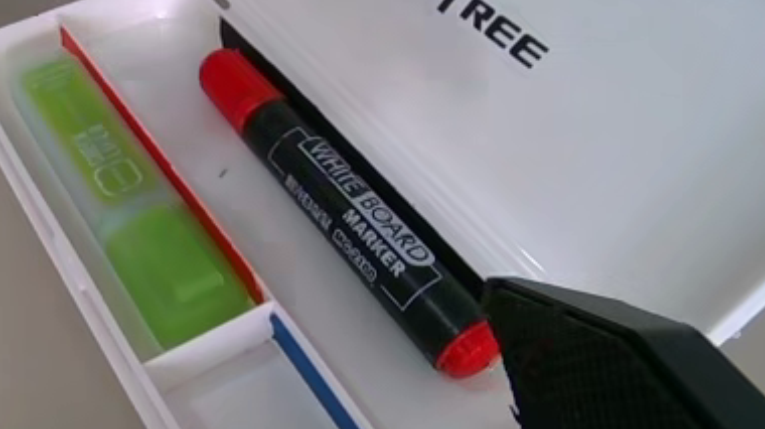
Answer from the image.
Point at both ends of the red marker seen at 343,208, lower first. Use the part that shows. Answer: 484,369 and 208,57
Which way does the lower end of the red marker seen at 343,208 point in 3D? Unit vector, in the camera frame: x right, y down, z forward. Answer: x=0.59, y=0.67, z=-0.45
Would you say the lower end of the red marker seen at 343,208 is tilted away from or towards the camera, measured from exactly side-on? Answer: Towards the camera
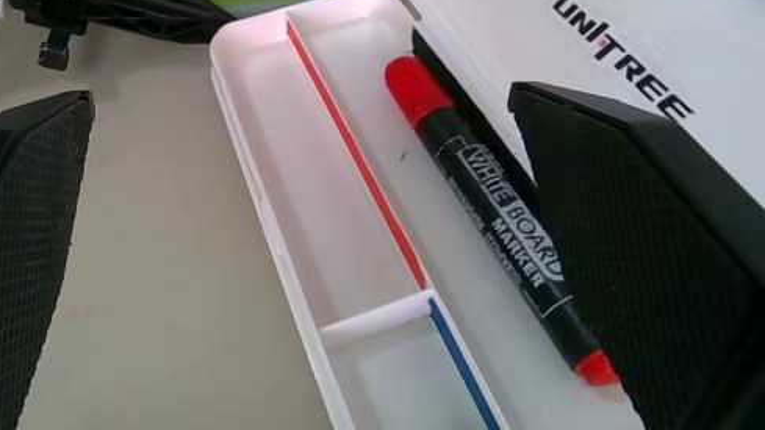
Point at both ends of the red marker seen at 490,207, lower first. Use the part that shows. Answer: 606,387 and 396,60
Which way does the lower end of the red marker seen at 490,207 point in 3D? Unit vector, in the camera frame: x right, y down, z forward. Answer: x=0.38, y=0.80, z=-0.46
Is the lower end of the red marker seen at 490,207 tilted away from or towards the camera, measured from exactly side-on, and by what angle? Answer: Towards the camera by 26°
